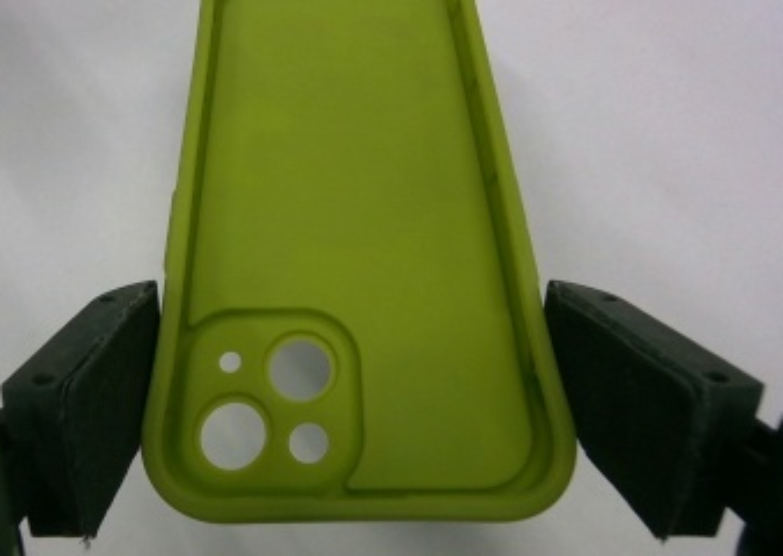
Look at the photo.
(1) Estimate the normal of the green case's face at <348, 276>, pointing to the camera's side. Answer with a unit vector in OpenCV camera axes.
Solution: x=0.17, y=-0.41, z=-0.90
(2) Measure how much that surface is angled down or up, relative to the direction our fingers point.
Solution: 41 degrees up
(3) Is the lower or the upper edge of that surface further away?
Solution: the upper edge
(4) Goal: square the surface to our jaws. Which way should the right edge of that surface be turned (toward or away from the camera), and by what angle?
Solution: turn it 1 degree toward the camera
